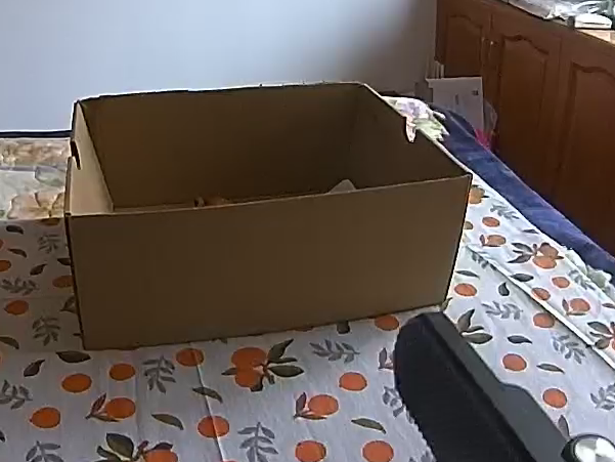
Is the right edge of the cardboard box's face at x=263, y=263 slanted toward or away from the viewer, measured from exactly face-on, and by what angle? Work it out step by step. Normal (right, down, forward): (0.30, 0.54, -0.79)
Result: Away from the viewer by 17 degrees.
